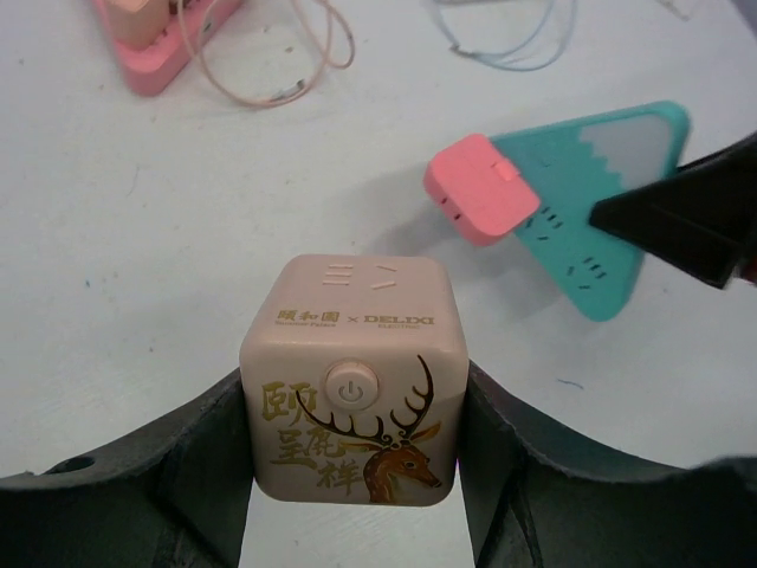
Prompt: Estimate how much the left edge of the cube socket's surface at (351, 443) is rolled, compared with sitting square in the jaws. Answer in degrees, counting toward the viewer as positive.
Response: -2

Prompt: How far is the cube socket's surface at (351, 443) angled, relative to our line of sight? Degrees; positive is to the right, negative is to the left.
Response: -5

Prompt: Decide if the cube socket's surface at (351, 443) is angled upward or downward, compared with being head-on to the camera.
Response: down

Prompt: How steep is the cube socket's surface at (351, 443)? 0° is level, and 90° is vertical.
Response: 36 degrees

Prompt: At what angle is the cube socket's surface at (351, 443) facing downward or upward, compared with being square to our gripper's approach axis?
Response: 30 degrees up

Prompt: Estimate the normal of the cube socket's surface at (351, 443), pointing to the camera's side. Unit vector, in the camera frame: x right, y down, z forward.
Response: [-0.03, 0.31, -0.95]

